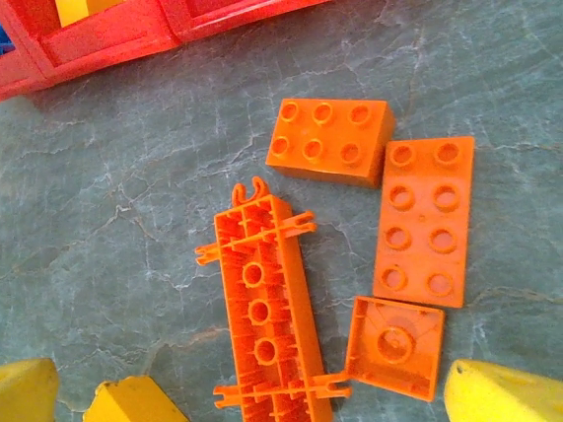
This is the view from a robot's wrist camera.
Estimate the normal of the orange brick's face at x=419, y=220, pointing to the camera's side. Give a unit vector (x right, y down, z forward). (-0.44, -0.21, -0.87)
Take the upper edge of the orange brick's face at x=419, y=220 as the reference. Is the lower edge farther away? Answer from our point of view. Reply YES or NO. NO
